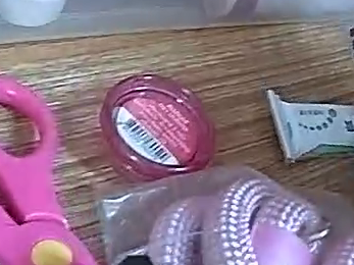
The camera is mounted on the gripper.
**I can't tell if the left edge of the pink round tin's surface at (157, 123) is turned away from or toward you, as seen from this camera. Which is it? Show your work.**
Normal (right, down, forward): [0.36, -0.58, -0.73]
Result: toward

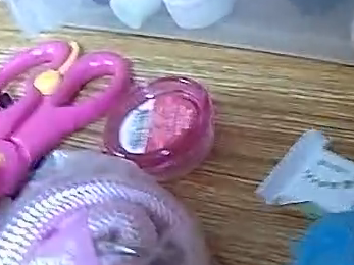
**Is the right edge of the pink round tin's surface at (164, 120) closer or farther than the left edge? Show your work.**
Normal (right, down, forward): [-0.38, -0.62, -0.69]
Result: closer

